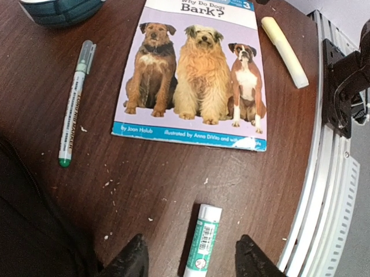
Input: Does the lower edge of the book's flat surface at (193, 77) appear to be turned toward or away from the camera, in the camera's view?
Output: toward the camera
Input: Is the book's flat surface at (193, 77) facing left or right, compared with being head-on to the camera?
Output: right
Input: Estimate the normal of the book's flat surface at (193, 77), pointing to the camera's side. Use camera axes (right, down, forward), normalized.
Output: x=0.13, y=-0.22, z=-0.97
